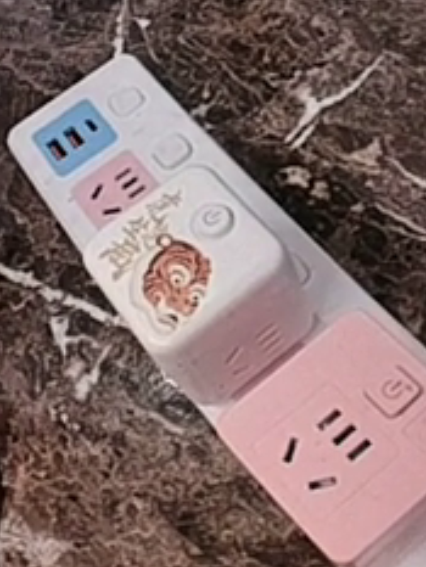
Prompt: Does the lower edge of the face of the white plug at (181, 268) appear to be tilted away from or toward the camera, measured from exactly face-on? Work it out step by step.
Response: Normal (right, down, forward): (-0.25, -0.44, -0.86)
Result: toward

